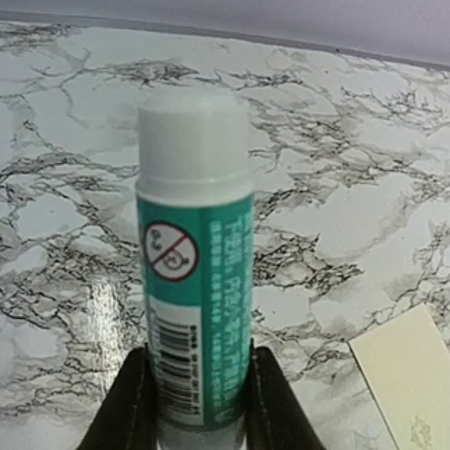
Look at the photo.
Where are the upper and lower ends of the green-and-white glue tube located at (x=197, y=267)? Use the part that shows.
(x=190, y=87) and (x=205, y=448)
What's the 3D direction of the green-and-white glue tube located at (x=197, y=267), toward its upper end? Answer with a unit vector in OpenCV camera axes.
[-0.02, -0.94, -0.33]
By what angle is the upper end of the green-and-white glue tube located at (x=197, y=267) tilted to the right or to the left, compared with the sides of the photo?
to the left by 2 deg
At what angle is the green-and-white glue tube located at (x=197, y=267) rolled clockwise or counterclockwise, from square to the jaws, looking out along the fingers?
counterclockwise by 1 deg
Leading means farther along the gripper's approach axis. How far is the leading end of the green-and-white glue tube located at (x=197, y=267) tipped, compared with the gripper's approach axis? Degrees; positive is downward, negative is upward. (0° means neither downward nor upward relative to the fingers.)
-73
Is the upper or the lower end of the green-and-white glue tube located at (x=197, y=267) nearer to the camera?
the upper end
